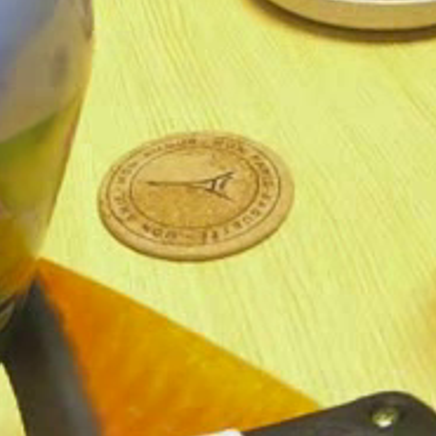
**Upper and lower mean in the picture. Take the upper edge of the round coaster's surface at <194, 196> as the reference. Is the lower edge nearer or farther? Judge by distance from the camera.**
Nearer

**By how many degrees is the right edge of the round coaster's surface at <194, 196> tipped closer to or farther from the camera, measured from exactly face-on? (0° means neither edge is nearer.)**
Farther by 1 degree

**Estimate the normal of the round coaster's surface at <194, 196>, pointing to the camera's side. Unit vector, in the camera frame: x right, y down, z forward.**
x=0.04, y=-0.61, z=-0.79

